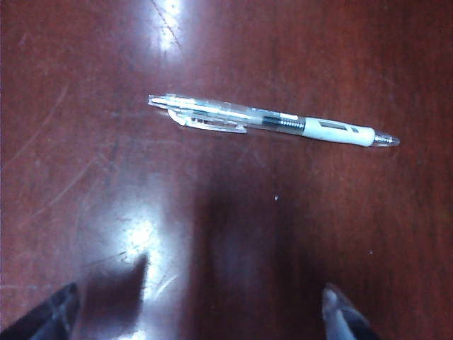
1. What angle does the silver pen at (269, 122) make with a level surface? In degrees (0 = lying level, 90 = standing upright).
2°
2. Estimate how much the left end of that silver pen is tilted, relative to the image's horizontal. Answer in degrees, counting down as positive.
-8
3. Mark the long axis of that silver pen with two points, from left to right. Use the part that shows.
(148, 105) and (400, 139)
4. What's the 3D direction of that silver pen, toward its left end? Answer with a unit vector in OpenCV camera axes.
x=-0.99, y=-0.13, z=-0.03
